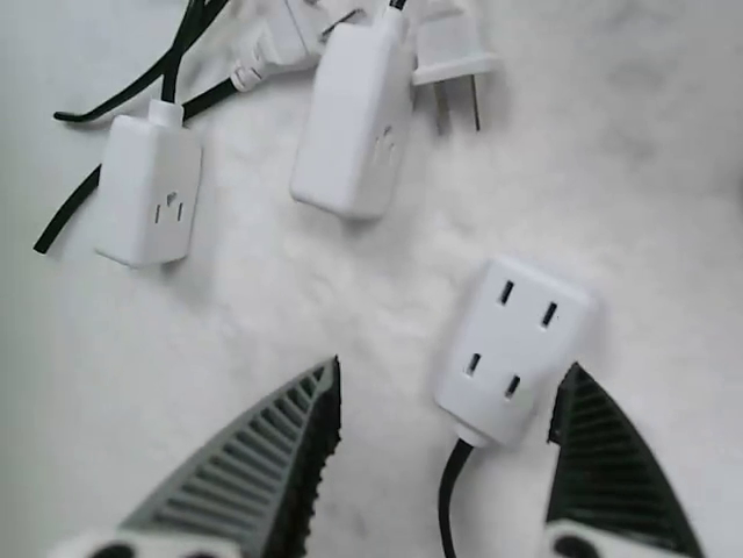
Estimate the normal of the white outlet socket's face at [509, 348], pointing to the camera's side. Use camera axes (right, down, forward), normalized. x=-0.33, y=0.18, z=-0.93
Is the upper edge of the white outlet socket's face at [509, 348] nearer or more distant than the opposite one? Nearer.
